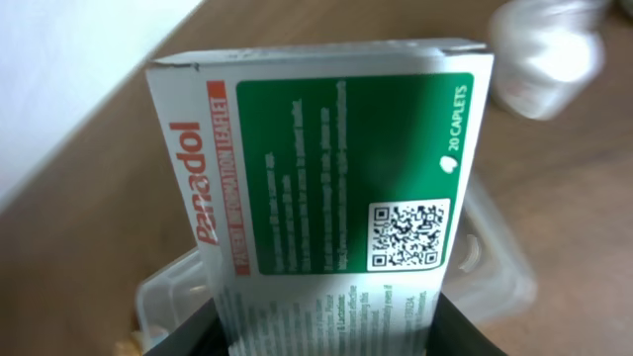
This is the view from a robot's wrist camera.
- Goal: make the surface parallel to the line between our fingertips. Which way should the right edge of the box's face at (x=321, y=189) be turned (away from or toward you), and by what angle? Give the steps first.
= Normal (right, down, forward): (-0.03, 0.43, -0.90)
Line between the fingertips: (1.00, 0.01, 0.00)
Result: turn it away from me by 2 deg
